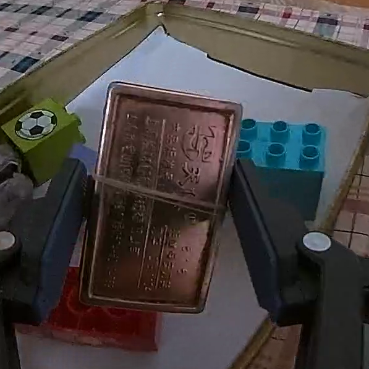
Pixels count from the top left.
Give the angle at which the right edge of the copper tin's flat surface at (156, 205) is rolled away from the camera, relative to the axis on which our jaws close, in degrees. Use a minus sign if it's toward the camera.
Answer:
3
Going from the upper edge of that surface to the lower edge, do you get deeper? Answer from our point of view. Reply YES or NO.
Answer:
YES
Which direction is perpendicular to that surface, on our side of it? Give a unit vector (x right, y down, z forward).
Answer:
[0.12, 0.16, -0.98]
